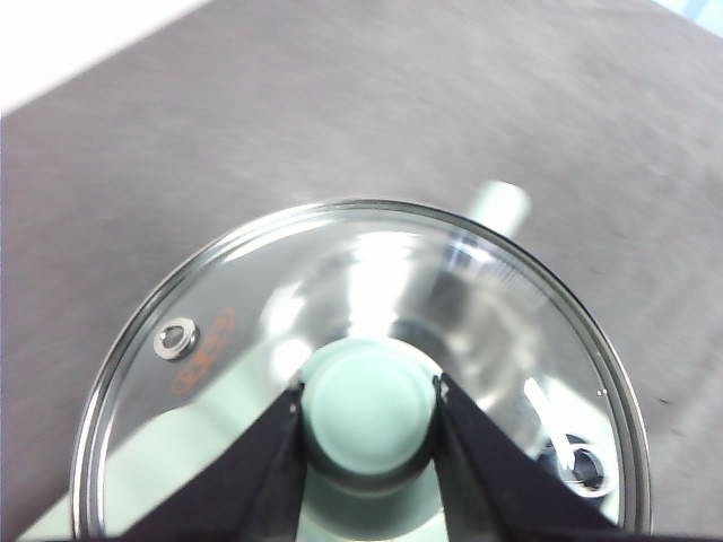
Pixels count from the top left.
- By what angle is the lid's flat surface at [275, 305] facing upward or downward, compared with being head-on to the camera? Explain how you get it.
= Normal (right, down, forward): (-0.01, -0.42, -0.91)
Result: Up by 21°.
